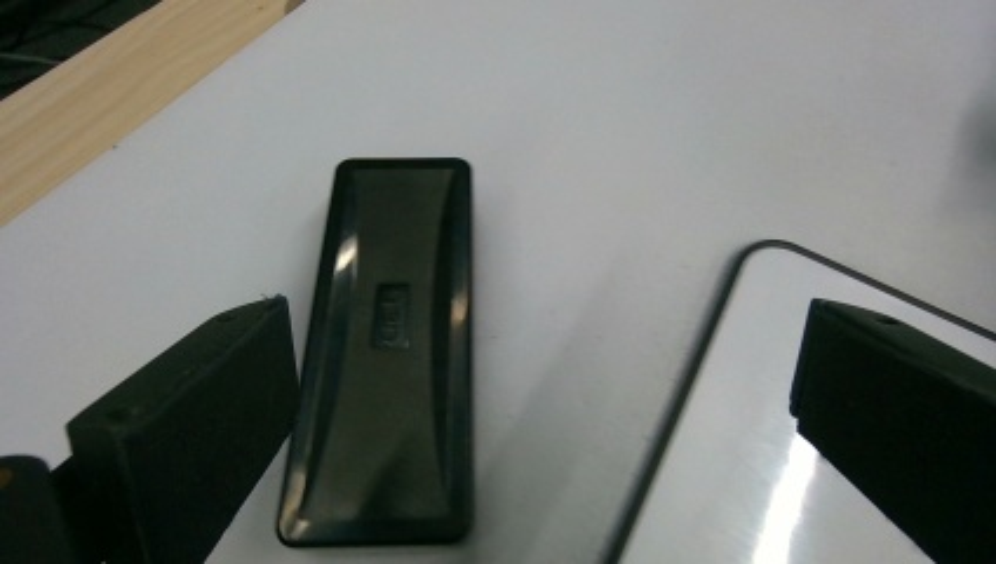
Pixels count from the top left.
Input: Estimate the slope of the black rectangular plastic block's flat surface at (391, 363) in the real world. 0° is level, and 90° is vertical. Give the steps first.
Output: Normal (right, down, forward): [0.05, -0.43, -0.90]
Up: [0.02, -0.48, -0.88]
Result: 3°
